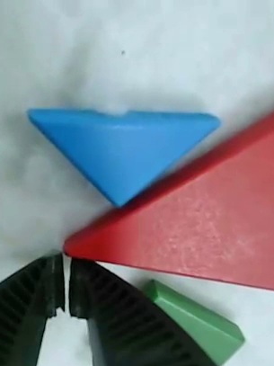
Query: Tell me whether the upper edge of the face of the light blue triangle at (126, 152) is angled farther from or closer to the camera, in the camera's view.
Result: closer
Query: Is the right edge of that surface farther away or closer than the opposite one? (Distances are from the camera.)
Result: farther away
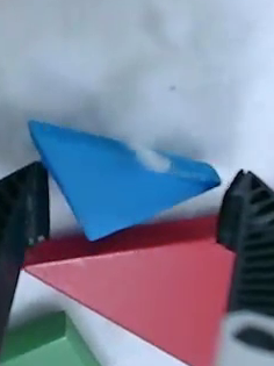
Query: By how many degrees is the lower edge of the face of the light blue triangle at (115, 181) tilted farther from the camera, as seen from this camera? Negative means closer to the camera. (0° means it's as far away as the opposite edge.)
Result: 30
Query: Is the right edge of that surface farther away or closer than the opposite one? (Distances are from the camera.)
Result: farther away
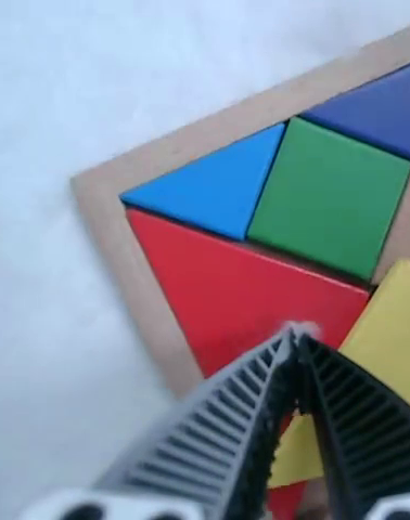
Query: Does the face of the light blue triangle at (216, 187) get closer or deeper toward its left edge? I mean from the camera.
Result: deeper
